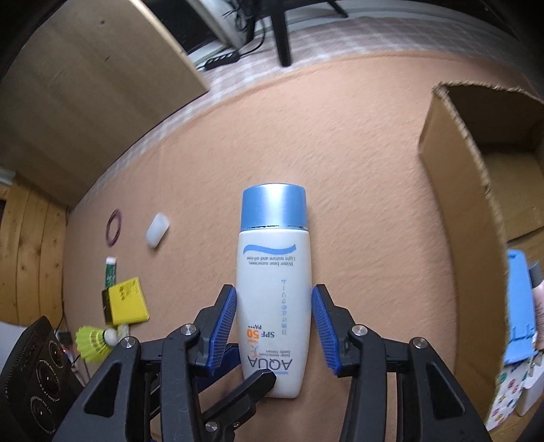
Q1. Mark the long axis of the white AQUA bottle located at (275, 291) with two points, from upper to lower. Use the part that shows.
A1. (271, 183) and (278, 398)

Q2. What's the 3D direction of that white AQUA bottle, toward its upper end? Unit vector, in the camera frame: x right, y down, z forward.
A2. x=-0.03, y=-0.97, z=0.23

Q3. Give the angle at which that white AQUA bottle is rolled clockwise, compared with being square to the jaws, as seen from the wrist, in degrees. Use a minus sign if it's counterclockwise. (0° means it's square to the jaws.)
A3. -2

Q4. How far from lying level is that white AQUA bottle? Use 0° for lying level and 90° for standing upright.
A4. 4°

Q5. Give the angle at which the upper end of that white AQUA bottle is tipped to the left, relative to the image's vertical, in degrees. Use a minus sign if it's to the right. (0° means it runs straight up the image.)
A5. 2

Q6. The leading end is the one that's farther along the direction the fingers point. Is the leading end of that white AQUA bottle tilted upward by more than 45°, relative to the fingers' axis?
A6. Yep

